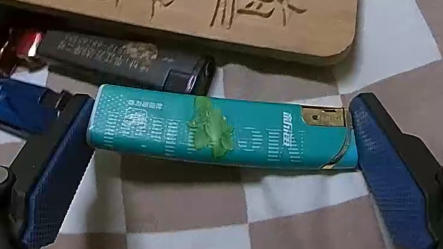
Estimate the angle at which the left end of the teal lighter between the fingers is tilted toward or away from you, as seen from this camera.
Toward by 1 deg.

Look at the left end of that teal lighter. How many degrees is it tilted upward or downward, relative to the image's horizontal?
Up by 6 deg.

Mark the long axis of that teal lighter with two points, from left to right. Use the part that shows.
(90, 112) and (358, 141)

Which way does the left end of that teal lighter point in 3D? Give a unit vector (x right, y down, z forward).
[-0.99, -0.11, 0.00]

